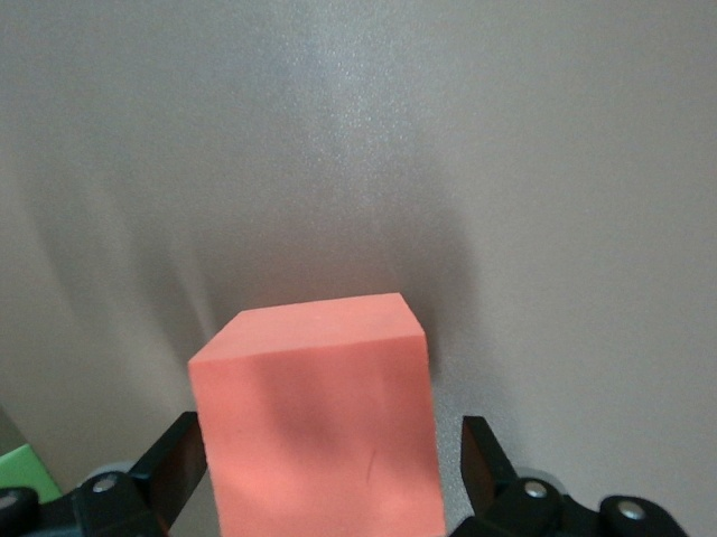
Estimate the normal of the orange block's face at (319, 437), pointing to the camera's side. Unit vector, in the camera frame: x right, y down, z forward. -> (0.00, 0.13, -0.99)
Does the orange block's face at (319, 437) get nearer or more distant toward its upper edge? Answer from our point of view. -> nearer
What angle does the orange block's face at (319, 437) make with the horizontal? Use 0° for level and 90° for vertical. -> 1 degree
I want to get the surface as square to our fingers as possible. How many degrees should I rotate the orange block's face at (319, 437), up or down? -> turn it up by 3 degrees
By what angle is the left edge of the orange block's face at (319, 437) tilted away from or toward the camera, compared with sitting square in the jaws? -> toward by 1 degree
